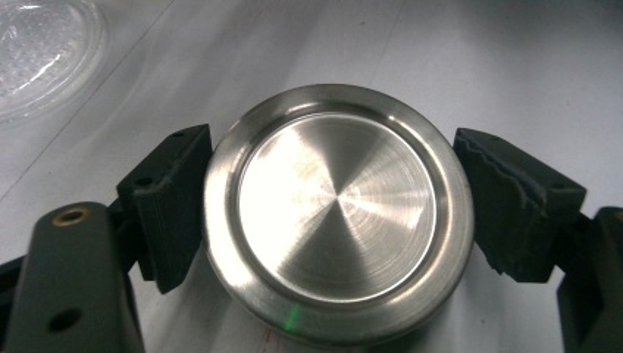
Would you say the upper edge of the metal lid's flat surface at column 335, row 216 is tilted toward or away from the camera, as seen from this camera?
away
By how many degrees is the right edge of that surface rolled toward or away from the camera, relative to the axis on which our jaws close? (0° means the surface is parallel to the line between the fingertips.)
1 deg away
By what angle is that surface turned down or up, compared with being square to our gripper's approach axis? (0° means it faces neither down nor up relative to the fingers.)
39 deg up
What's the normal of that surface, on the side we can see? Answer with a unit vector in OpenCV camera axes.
[0.01, -0.36, -0.93]
